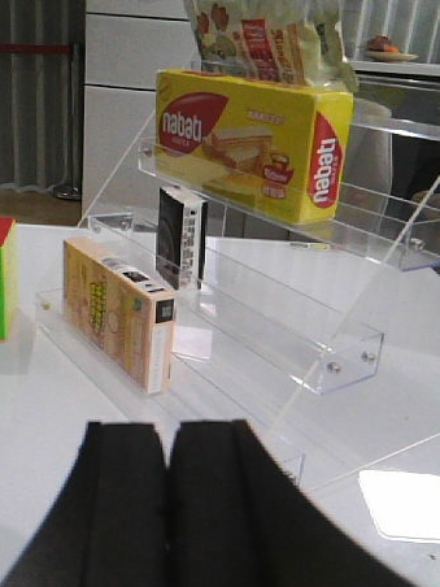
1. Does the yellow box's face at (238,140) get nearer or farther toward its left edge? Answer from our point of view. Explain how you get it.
Normal (right, down, forward): x=-0.78, y=0.19, z=-0.60
Result: farther
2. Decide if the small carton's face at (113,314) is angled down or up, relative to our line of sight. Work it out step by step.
Normal (right, down, forward): x=-0.78, y=0.15, z=-0.60
Result: down
